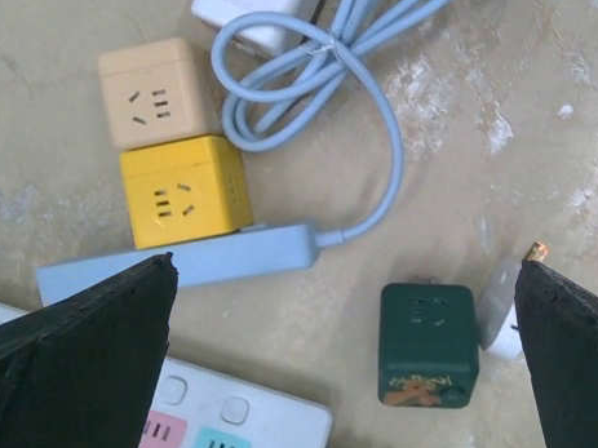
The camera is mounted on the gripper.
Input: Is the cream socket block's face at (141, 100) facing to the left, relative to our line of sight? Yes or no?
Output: yes
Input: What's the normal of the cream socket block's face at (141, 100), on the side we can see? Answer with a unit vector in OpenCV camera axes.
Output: x=-0.14, y=0.11, z=-0.98
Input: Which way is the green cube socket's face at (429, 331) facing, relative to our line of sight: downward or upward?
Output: up
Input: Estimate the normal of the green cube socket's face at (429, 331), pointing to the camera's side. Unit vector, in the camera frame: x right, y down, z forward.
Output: x=-0.10, y=-0.62, z=-0.78
